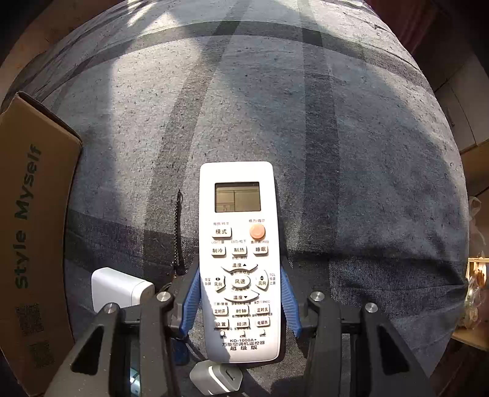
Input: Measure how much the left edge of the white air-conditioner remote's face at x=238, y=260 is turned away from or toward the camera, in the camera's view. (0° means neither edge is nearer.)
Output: 2 degrees away.
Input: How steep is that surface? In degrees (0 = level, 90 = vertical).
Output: 5 degrees.
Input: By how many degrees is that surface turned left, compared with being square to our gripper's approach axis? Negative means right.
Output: 1
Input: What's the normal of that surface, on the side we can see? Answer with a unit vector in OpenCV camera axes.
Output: x=0.00, y=-0.29, z=-0.96
